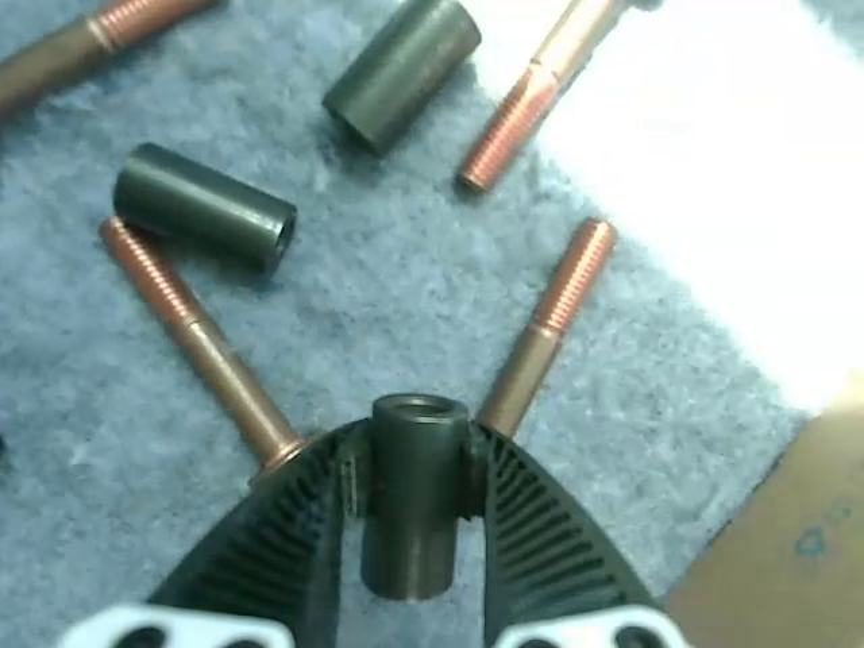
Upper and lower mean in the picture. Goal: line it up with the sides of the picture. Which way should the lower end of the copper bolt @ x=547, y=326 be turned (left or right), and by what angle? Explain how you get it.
Ends: lower x=494, y=430; upper x=603, y=220
Result: turn it right by 28 deg
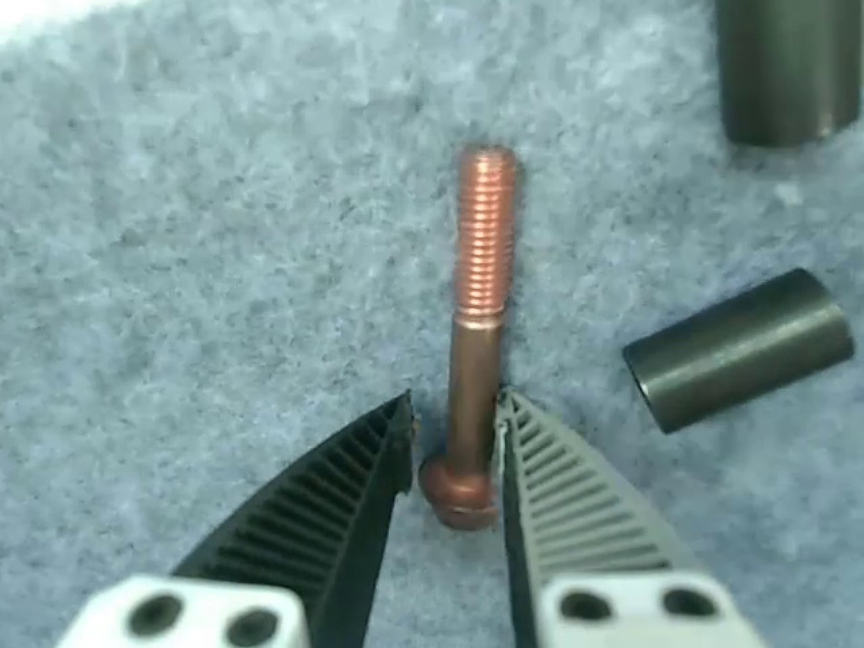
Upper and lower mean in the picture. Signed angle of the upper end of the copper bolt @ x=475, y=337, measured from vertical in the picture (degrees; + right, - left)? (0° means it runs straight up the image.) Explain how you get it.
Ends: upper x=493, y=147; lower x=458, y=529
Result: 5
